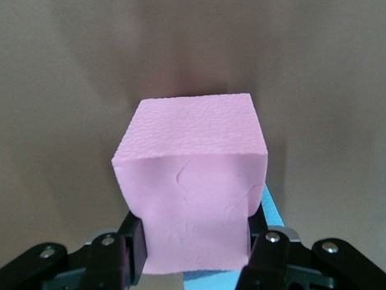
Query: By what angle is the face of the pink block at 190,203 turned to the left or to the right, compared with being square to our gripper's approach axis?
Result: 2° to the right
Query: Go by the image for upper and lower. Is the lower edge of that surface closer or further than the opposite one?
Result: further
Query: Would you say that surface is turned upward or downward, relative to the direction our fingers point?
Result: downward
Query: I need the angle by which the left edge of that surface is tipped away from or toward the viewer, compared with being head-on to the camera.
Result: 2° away from the viewer
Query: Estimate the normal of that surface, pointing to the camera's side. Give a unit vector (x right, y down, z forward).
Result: x=-0.02, y=0.55, z=-0.83
